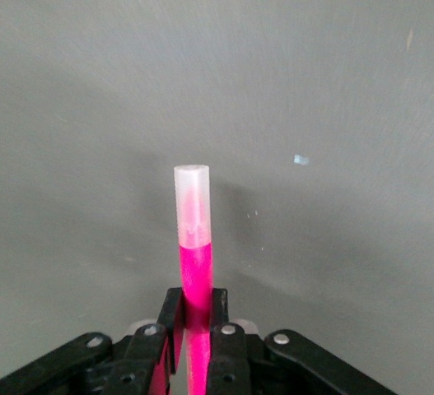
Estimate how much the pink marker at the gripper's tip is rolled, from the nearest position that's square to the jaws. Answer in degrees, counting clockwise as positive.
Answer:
0
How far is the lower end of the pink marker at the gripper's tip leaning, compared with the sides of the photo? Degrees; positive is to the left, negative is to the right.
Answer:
-2
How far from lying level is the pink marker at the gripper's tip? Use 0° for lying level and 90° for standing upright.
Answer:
4°
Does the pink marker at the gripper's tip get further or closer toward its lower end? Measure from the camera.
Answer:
Further
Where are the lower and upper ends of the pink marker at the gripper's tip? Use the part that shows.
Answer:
200,394 and 192,165
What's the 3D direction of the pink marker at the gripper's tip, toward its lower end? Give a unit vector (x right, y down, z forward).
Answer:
(0.02, 0.98, 0.20)
